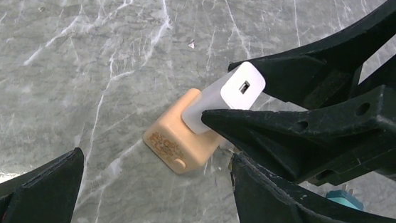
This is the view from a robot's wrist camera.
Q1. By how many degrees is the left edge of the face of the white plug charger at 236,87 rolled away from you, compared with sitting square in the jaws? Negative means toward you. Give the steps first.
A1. Normal (right, down, forward): x=0.56, y=-0.26, z=-0.78
Line between the fingertips: x=0.99, y=0.01, z=0.10
Result: -29

